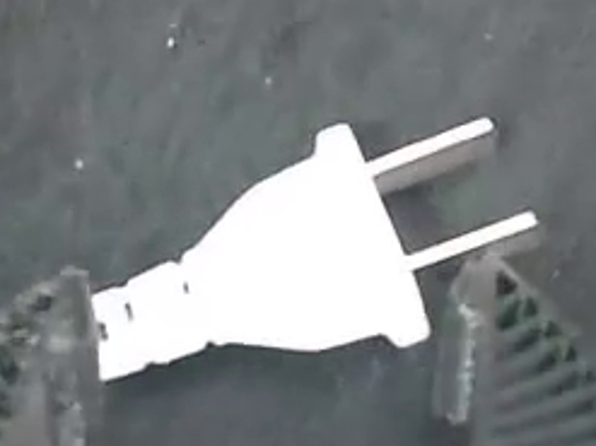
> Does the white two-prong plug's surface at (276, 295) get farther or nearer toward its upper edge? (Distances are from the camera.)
Nearer.
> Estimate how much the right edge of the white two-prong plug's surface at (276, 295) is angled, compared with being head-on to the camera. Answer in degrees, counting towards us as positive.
-5
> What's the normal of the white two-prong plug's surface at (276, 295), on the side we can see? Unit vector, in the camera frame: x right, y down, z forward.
x=0.10, y=0.18, z=-0.98
